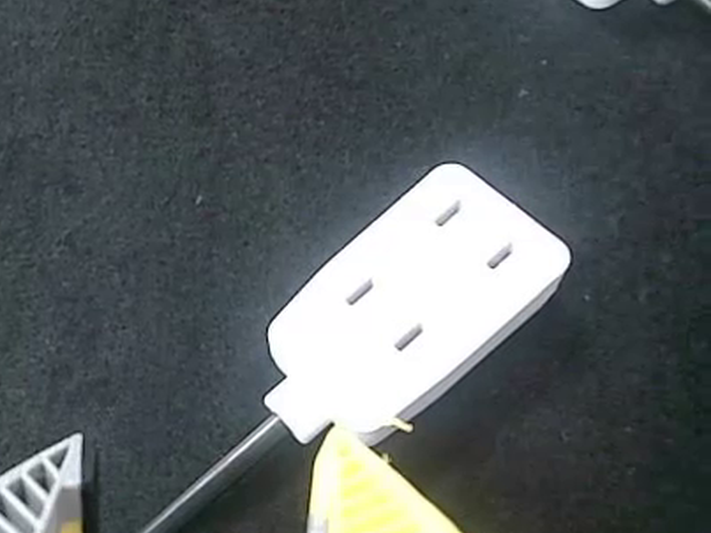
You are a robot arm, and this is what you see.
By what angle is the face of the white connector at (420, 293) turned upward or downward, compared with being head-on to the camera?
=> up by 18 degrees
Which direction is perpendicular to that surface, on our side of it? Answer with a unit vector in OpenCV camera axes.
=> [0.01, -0.34, -0.94]
